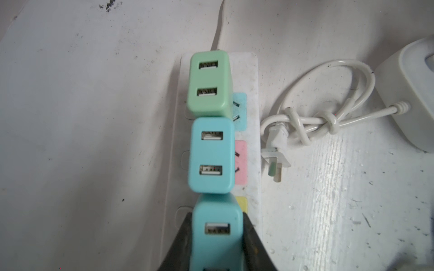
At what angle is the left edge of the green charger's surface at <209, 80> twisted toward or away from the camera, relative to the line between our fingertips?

9 degrees away from the camera

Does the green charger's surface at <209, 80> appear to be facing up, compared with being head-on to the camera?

yep

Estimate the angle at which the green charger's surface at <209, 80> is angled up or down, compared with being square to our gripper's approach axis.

42 degrees up

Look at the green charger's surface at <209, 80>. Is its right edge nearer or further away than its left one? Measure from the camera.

nearer

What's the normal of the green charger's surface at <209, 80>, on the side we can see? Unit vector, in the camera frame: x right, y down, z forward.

x=-0.13, y=-0.24, z=-0.96

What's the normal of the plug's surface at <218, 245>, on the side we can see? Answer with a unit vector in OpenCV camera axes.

x=0.02, y=-0.17, z=-0.99

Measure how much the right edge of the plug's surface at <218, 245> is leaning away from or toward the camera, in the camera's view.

2 degrees away from the camera

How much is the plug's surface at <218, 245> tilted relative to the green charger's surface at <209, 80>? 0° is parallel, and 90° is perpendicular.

10 degrees

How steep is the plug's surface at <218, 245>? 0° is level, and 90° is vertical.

7 degrees

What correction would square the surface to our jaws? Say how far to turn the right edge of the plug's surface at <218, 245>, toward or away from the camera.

0 degrees

